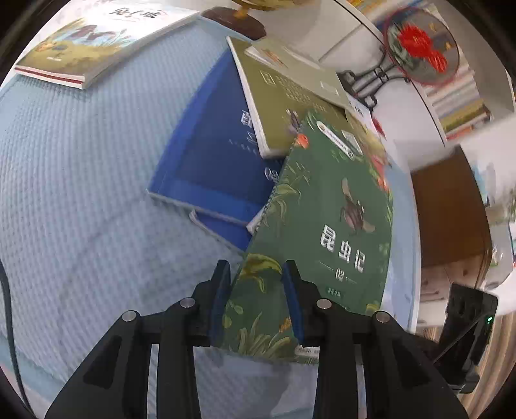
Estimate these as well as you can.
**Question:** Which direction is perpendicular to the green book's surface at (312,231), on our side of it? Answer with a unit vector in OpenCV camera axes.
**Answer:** (0.44, -0.23, -0.87)

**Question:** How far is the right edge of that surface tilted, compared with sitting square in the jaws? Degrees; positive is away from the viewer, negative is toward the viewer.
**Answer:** 25

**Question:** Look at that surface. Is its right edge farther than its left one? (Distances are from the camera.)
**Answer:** yes

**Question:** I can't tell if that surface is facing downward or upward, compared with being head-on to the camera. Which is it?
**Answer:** up

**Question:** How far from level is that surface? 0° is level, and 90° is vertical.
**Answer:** 5 degrees

